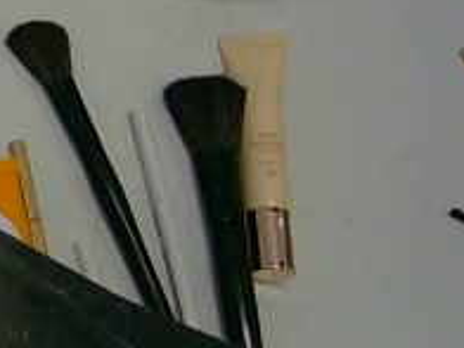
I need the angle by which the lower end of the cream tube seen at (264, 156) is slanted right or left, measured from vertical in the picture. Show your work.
Ends: lower (270, 280); upper (258, 32)
Result: 3 degrees right

